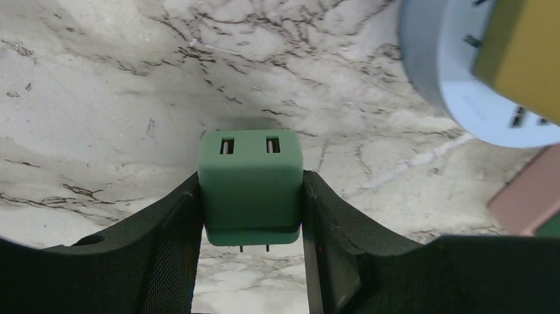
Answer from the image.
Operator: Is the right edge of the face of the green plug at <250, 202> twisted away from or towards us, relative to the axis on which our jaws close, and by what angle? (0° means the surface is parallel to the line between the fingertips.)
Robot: 0 deg.
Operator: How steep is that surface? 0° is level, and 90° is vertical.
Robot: 8 deg.
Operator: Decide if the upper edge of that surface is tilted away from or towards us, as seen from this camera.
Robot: Towards us.
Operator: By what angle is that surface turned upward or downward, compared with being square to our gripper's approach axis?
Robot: 25 deg upward.
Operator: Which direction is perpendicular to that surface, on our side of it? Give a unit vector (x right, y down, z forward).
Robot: (0.03, 0.48, -0.87)
